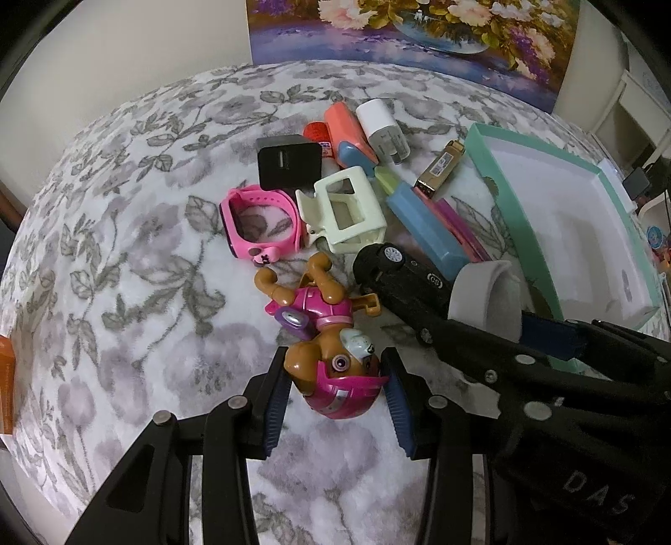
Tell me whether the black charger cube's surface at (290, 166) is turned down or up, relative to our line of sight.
down
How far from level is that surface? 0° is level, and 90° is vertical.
59 degrees
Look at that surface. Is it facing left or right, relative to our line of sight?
right
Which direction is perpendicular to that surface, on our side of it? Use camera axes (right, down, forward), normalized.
x=0.32, y=0.52, z=-0.79
